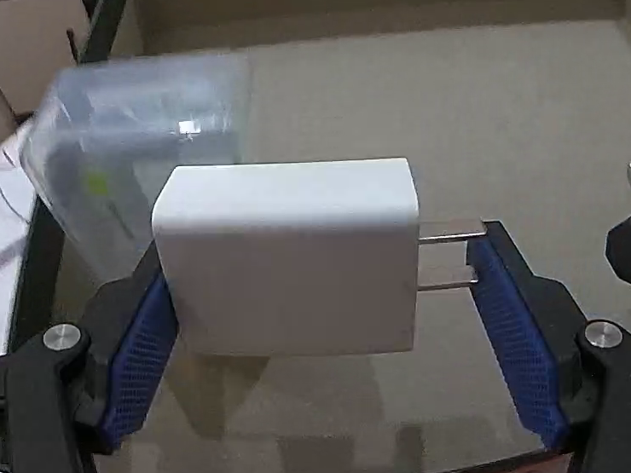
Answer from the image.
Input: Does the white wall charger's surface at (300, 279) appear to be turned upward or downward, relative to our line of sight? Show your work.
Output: Normal (right, down, forward): x=-0.03, y=0.50, z=-0.86
Result: Down
